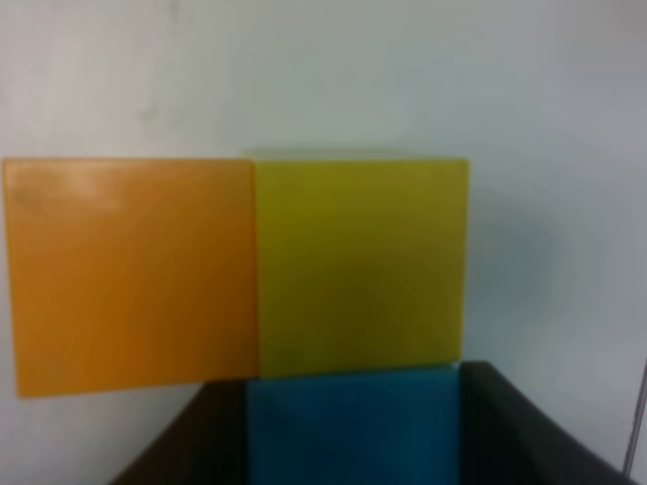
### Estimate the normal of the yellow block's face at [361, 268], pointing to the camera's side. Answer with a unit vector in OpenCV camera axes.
x=0.20, y=0.15, z=-0.97

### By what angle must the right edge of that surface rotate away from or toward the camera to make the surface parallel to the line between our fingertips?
turn it 10° toward the camera

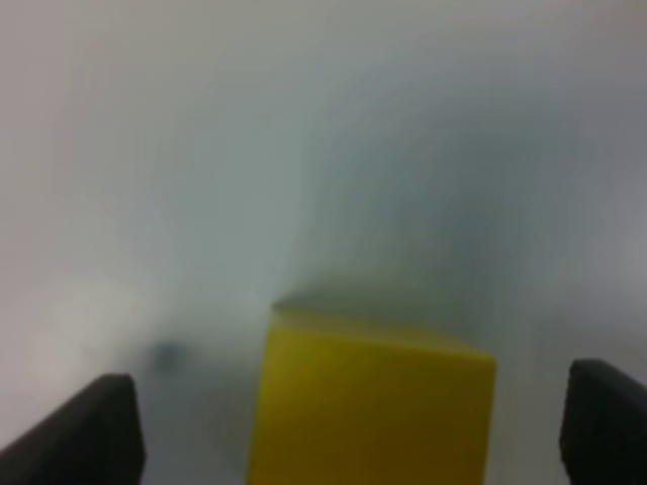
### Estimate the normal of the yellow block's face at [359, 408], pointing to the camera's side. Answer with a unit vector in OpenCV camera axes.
x=0.10, y=-0.09, z=-0.99

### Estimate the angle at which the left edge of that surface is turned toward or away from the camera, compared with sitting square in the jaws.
4° toward the camera

